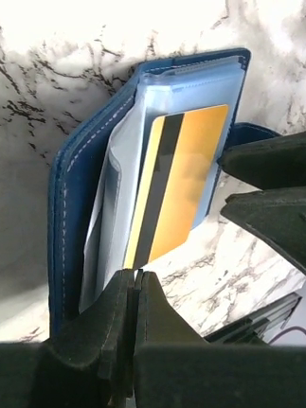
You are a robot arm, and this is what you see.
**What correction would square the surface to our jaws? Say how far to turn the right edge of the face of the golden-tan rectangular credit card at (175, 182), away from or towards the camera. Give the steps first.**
Normal (right, down, forward): (0.73, 0.45, -0.51)
Line between the fingertips: (1.00, 0.00, 0.00)
Result: Turn it towards the camera by 47 degrees

